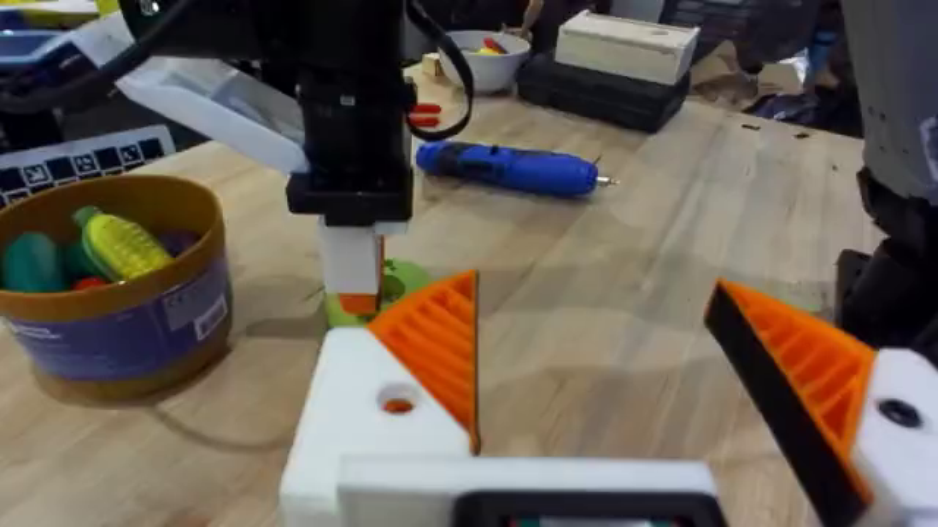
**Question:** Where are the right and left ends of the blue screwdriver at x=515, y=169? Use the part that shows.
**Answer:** x=615, y=185 and x=417, y=153

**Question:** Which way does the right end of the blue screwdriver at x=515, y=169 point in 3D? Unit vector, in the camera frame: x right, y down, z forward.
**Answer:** [0.96, 0.19, -0.21]

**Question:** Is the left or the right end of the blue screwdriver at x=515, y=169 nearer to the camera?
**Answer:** Right.

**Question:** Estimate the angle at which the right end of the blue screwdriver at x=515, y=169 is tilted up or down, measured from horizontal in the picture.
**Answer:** Down by 9°.

